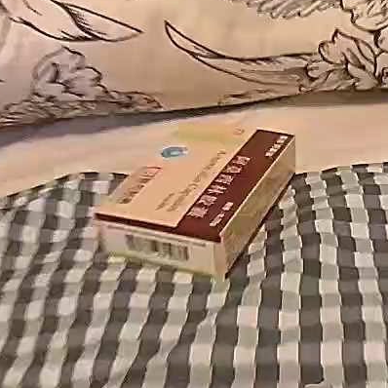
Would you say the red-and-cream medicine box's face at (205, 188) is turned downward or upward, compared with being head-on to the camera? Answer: up
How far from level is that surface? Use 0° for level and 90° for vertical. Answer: 2 deg
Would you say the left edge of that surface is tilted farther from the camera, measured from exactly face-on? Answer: yes
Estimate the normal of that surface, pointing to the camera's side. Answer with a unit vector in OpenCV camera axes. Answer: x=-0.12, y=-0.82, z=-0.56
